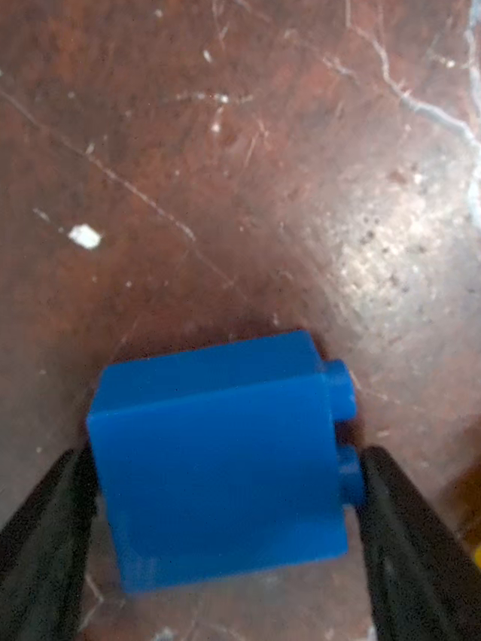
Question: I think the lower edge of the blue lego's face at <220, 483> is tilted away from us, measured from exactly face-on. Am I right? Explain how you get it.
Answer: Normal (right, down, forward): [0.05, 0.38, -0.92]
Result: Yes.

